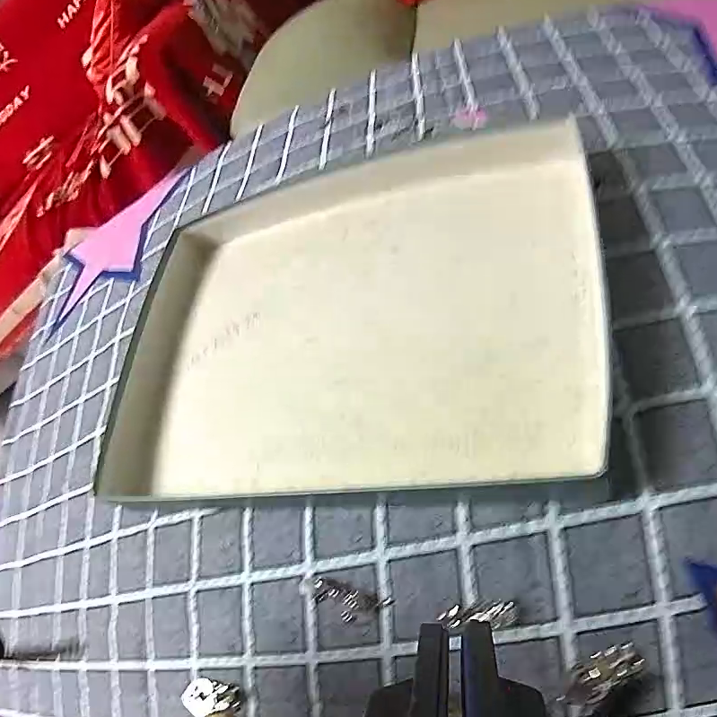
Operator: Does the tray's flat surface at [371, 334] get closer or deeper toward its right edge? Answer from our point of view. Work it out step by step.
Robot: Normal (right, down, forward): (-0.46, -0.47, -0.75)
Result: closer
